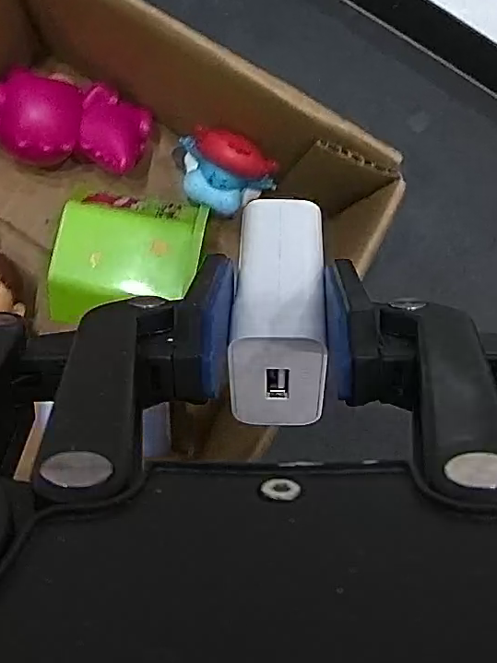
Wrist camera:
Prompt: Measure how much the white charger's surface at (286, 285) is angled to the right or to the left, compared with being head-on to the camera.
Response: Right by 3°

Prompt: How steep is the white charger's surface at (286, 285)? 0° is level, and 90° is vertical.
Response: 26°

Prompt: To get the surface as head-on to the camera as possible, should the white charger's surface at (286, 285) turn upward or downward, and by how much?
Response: Turn it down by 26°

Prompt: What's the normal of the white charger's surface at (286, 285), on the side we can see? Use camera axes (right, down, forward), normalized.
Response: x=-0.01, y=-0.37, z=-0.93

